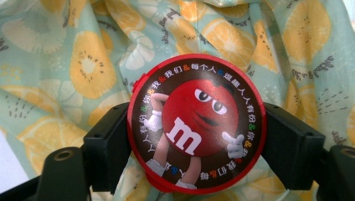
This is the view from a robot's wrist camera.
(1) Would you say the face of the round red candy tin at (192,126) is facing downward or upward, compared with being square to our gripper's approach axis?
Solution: Up.
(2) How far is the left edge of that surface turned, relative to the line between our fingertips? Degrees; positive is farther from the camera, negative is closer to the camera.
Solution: 0
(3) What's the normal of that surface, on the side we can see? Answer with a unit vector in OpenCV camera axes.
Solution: [0.02, -0.10, -1.00]
